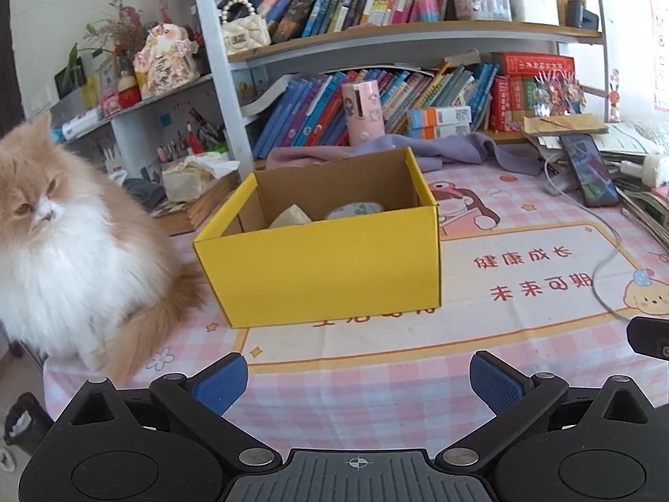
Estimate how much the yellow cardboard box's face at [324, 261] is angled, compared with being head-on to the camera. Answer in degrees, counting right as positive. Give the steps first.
Normal (right, down, forward): (-0.07, 0.53, -0.84)
Result: -6
